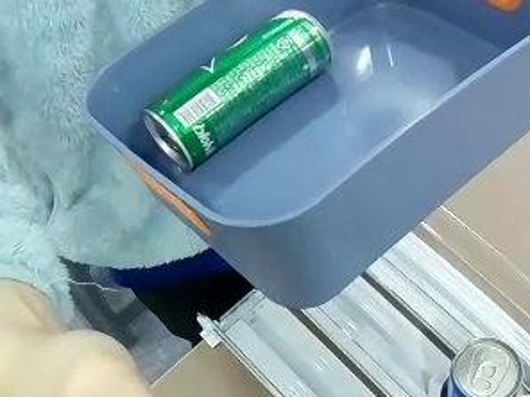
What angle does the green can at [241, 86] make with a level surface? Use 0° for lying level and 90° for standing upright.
0 deg
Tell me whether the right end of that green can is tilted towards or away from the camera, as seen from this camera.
away
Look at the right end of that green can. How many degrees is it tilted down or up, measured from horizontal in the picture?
37 deg up
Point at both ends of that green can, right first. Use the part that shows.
[323, 28] and [162, 149]
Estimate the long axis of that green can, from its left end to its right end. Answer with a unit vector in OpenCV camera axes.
[0.73, -0.63, 0.28]
